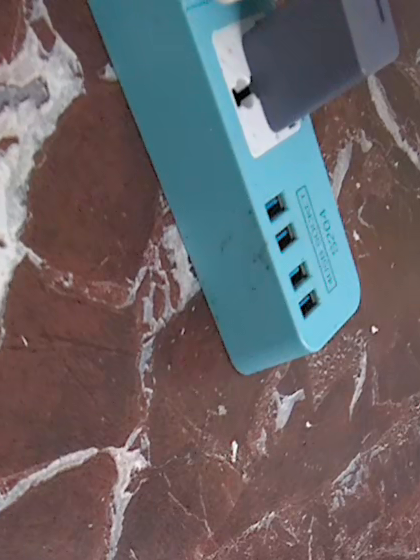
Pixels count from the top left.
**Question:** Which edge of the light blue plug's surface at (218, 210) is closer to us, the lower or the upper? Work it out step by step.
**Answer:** Normal (right, down, forward): x=-0.49, y=0.34, z=-0.80
Result: upper

